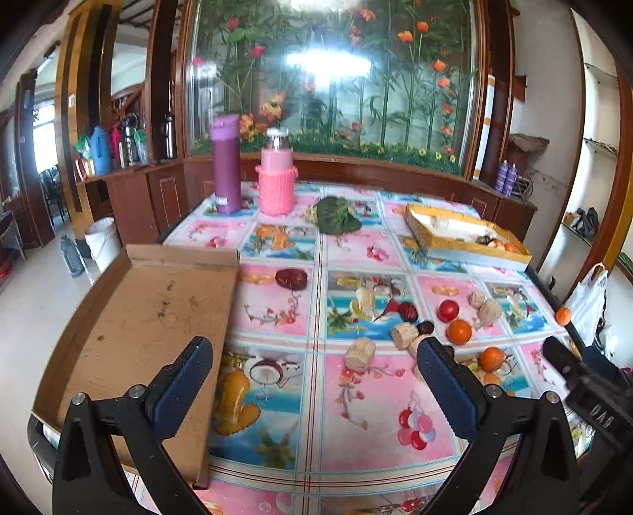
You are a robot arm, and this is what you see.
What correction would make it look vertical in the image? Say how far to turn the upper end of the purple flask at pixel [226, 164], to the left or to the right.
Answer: Turn it to the right by 3°
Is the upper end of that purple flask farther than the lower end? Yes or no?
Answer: No
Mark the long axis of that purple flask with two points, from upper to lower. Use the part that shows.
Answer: [224, 115] and [229, 213]
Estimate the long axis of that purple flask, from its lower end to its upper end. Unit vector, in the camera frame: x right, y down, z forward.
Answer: x=0.06, y=-0.83, z=-0.55
